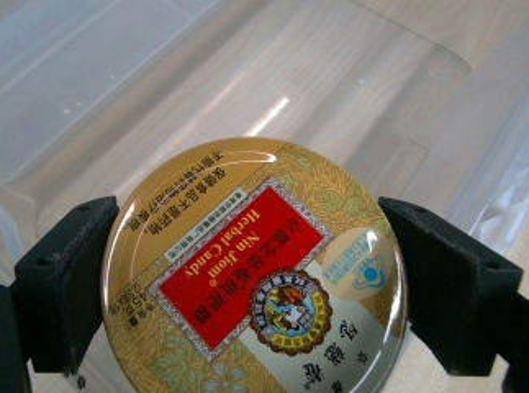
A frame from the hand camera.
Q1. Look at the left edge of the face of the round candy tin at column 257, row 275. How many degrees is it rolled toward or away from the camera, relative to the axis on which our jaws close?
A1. 1° toward

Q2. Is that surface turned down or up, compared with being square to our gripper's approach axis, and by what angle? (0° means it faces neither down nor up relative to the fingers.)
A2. 35° up

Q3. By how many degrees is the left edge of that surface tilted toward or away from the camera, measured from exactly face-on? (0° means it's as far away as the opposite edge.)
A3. 7° toward

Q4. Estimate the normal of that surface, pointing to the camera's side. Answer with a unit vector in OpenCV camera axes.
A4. (0.14, -0.30, -0.94)

